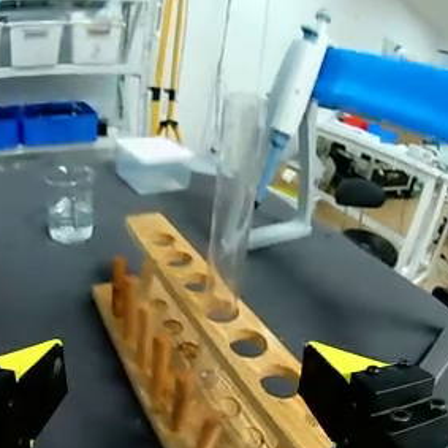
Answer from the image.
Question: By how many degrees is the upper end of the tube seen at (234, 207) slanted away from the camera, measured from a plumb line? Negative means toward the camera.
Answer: 1

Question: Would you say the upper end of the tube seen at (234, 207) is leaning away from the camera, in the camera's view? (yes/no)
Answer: No

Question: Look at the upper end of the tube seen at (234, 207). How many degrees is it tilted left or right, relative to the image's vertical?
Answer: Right by 7°

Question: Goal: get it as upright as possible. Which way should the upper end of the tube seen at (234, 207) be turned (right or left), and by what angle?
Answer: Turn it right by 2°

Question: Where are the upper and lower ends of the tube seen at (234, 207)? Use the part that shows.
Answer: (246, 93) and (217, 320)

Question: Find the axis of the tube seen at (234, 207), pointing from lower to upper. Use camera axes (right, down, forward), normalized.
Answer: x=0.11, y=-0.90, z=-0.42

